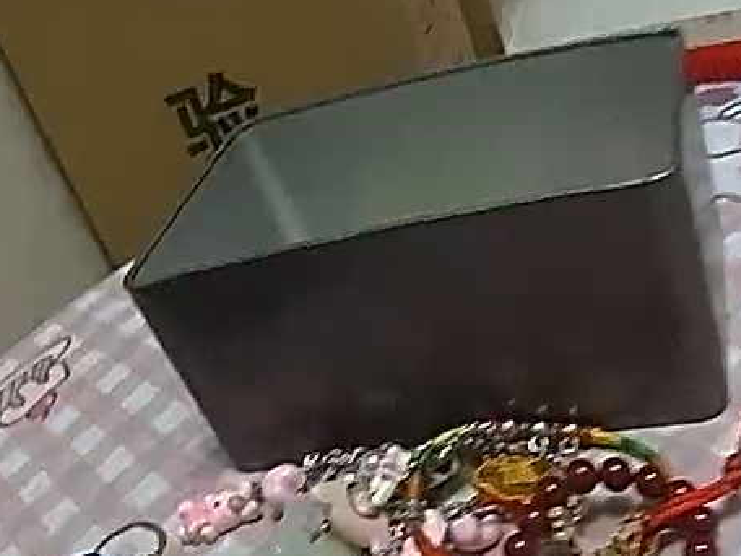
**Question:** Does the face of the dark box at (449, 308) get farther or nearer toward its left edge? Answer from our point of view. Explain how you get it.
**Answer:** Normal (right, down, forward): (-0.23, 0.56, -0.79)
Result: Farther

